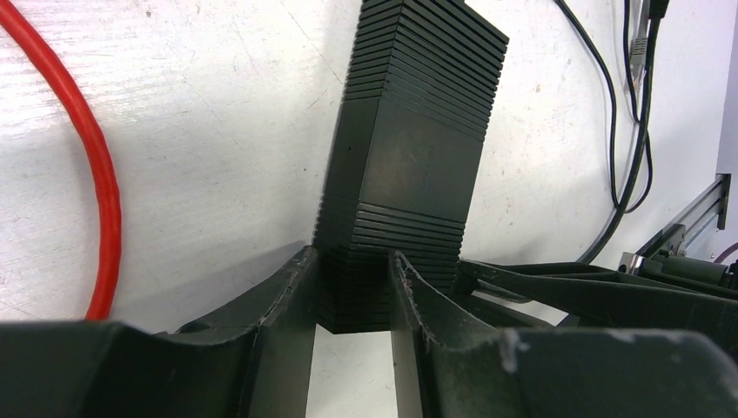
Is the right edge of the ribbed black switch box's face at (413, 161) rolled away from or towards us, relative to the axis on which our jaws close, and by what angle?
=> 34 deg away from us
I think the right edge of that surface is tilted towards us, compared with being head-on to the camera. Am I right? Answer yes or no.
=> no
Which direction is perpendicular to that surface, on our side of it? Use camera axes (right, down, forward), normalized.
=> x=0.55, y=0.17, z=-0.82
